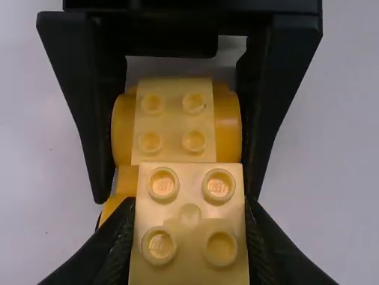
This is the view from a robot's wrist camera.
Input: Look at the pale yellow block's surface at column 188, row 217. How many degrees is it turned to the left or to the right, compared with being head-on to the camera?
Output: 2 deg left
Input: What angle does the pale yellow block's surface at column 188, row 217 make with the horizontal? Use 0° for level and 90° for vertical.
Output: 2 deg
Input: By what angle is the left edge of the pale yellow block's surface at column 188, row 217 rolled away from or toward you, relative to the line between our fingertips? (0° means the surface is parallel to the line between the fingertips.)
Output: 2 deg away
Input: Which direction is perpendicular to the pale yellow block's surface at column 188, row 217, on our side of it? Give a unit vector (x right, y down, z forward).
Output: [-0.03, -0.33, -0.94]
